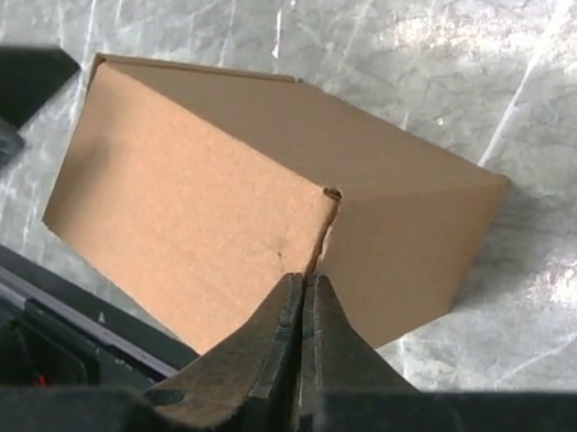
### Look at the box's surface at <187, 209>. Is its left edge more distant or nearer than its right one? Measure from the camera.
more distant

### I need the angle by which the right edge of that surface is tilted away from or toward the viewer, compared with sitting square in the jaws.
toward by 35°

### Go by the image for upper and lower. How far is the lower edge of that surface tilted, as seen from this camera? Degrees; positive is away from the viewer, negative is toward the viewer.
-1

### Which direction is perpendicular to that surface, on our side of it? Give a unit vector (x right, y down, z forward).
(-0.63, 0.00, -0.78)

